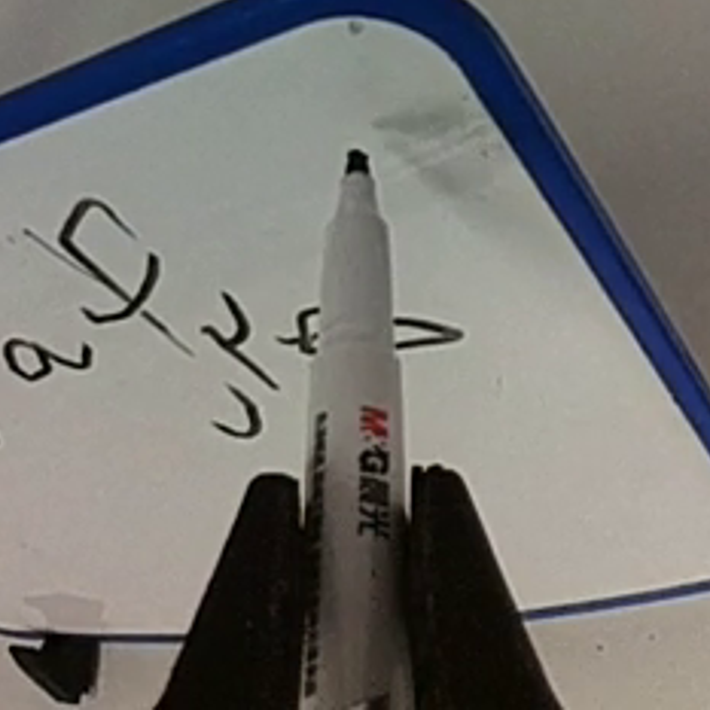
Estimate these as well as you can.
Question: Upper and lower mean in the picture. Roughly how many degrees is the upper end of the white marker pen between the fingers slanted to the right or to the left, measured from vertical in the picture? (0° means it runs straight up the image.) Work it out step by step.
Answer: Ends: upper (356,153); lower (356,708)
Result: 0 degrees

